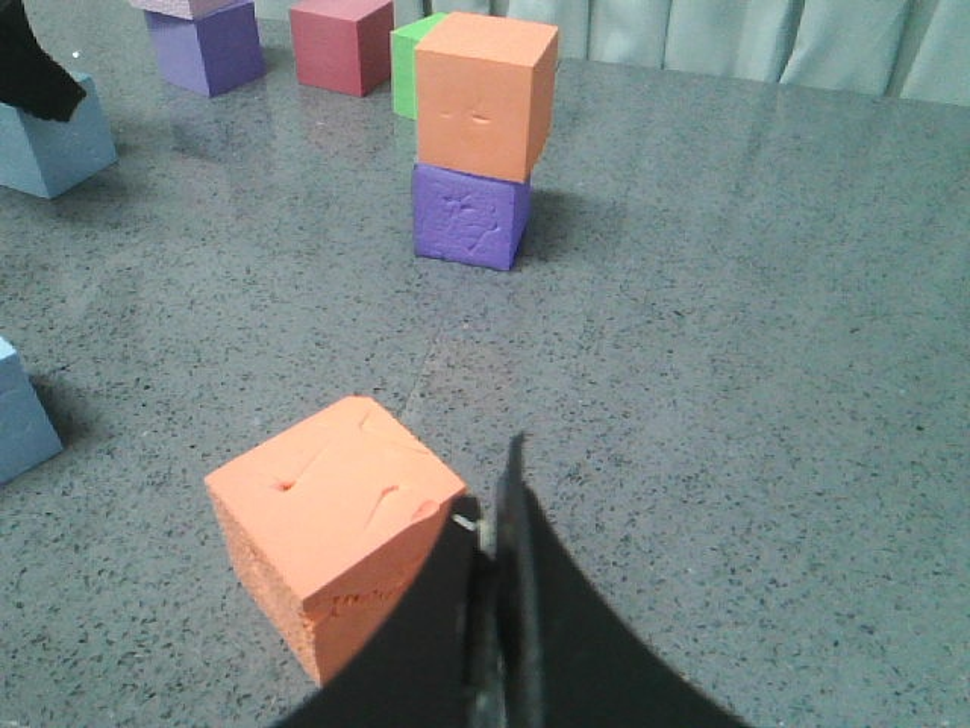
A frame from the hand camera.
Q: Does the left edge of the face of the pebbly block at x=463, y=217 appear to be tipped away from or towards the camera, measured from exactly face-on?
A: away from the camera
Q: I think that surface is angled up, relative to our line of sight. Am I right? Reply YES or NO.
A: NO
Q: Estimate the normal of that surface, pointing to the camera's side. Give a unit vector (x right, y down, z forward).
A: (-0.26, 0.65, -0.72)
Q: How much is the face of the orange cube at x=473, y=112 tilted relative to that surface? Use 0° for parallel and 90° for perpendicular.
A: 0 deg
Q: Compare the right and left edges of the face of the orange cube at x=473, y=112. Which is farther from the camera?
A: the left edge
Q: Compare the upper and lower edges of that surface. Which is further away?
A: the lower edge
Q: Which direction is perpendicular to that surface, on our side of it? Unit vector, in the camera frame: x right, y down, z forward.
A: (-0.26, 0.65, -0.71)
